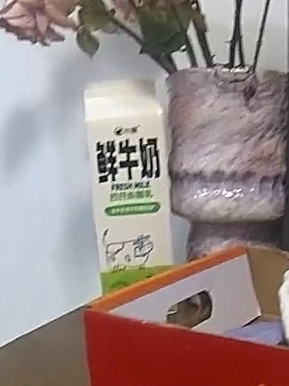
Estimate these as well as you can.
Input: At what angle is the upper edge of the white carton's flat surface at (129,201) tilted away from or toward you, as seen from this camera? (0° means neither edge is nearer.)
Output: 5° toward me
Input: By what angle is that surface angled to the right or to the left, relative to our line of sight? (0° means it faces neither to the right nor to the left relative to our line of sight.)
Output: 4° to the right
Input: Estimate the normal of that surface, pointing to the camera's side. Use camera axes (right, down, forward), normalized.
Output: (0.09, 0.07, -0.99)
